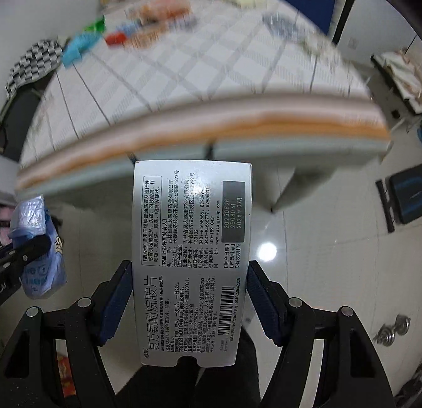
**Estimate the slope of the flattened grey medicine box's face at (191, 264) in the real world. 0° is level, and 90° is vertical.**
17 degrees

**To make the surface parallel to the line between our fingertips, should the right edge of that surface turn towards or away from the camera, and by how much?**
0 degrees

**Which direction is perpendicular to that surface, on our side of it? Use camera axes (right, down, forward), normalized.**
(0.12, -0.05, -0.99)

